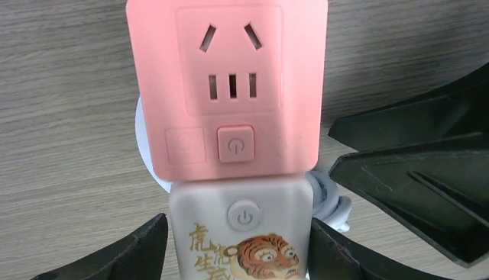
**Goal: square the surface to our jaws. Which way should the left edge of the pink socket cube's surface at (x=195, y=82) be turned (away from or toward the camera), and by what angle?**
Turn it 5° away from the camera.

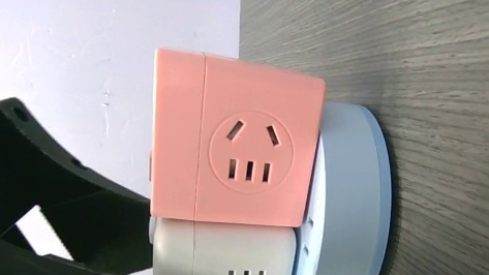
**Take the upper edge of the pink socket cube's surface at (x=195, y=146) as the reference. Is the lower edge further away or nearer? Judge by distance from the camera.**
Further away.

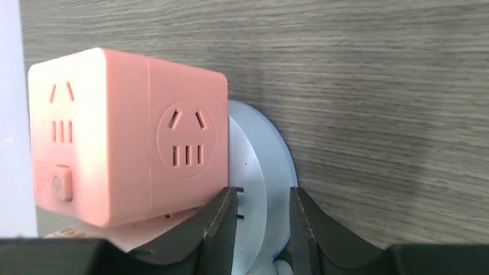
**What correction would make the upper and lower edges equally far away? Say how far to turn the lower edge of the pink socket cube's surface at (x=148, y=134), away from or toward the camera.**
Turn it 1° toward the camera.

